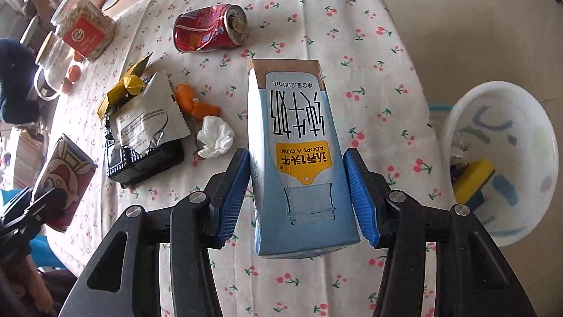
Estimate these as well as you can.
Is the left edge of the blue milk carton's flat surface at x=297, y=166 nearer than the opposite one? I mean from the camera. Yes.
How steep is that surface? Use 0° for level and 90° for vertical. 23°.
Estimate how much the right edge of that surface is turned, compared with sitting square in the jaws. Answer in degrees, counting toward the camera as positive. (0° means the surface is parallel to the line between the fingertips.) -7
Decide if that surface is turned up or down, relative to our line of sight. Up.
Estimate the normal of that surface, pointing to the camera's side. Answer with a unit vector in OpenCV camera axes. [0.07, -0.38, -0.92]
